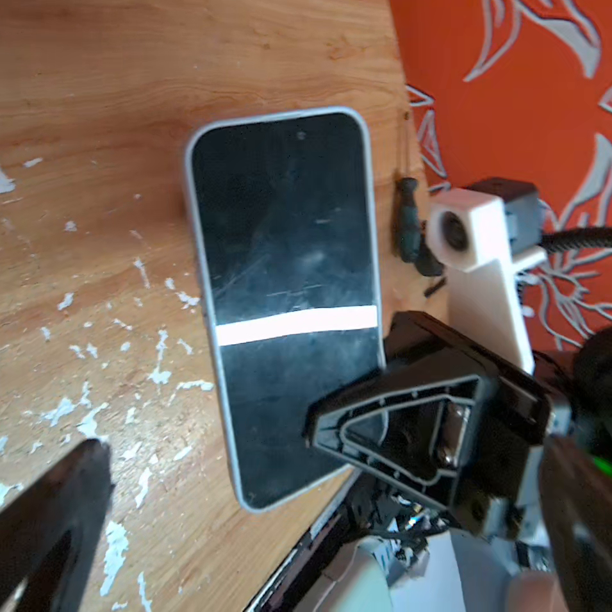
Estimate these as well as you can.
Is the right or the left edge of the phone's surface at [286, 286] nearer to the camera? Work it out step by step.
Normal (right, down, forward): x=0.40, y=0.33, z=-0.85
Result: the left edge
